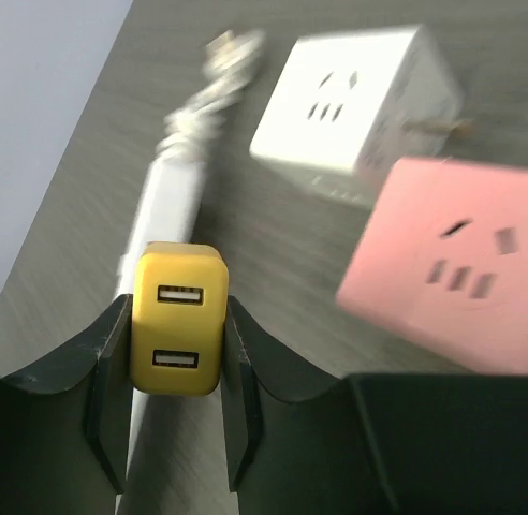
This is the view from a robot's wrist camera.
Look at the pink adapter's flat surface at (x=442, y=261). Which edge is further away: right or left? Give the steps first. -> Normal (right, down, forward): x=-0.60, y=-0.25, z=-0.76
Result: Left
